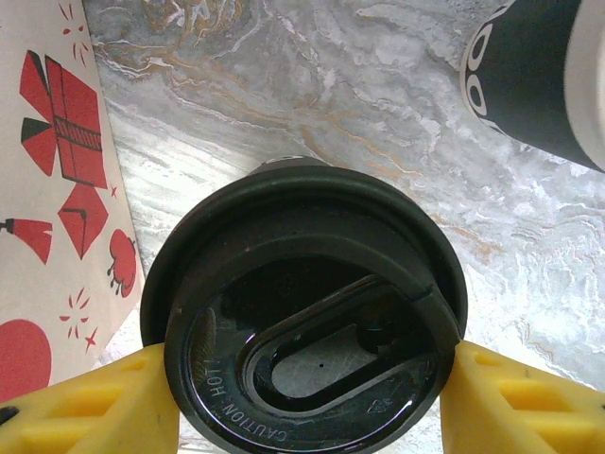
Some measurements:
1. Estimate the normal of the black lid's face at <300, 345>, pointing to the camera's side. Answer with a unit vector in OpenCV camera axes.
[0.08, 0.31, -0.95]
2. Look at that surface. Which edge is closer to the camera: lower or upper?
upper
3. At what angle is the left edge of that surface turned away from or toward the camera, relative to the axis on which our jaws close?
toward by 4 degrees
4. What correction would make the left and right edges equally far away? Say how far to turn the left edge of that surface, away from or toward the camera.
turn it away from the camera by 5 degrees
